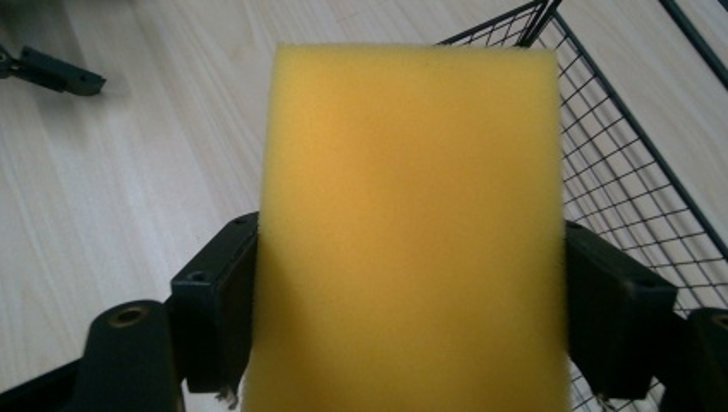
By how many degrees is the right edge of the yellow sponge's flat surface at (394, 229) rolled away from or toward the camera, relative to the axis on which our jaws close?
toward by 1°
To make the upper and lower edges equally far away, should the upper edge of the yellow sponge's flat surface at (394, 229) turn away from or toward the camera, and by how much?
turn it toward the camera by 3°
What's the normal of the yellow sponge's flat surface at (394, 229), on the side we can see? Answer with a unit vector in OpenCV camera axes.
[-0.01, -0.11, -0.99]
